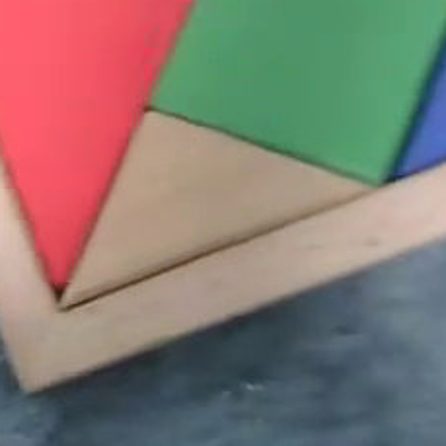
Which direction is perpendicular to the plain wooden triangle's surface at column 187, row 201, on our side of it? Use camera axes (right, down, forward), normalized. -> [0.08, -0.17, -0.98]
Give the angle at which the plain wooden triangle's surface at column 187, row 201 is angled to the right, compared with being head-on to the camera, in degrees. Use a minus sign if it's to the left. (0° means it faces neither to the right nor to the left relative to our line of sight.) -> 3
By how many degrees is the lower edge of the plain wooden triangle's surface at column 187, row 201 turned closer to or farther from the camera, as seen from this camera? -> 11 deg closer to the camera
